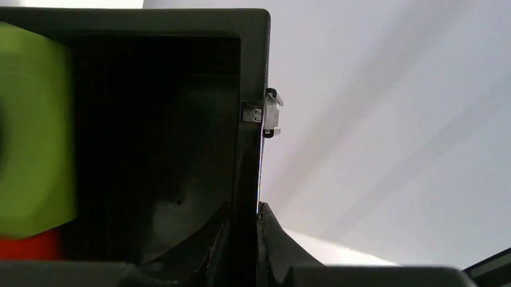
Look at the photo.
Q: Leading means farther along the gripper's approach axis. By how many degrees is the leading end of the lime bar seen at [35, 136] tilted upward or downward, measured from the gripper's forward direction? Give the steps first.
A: Ends: upper [34, 30]; lower [35, 237]
Axis, lower to upper (right, down, forward): (0.13, -0.99, -0.09)
Fingers: (0.01, -0.71, 0.70)
Result: 50 degrees up
